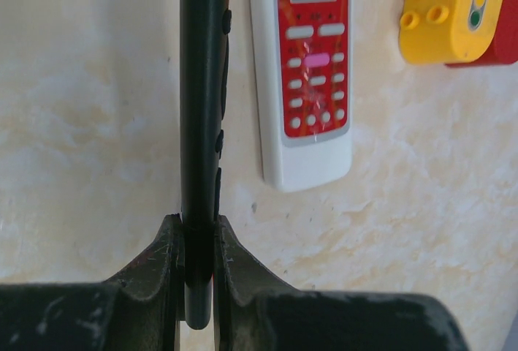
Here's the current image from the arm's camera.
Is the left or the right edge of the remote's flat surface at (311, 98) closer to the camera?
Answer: Left.
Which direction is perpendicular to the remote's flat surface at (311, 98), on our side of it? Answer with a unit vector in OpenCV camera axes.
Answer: x=0.47, y=0.26, z=-0.84
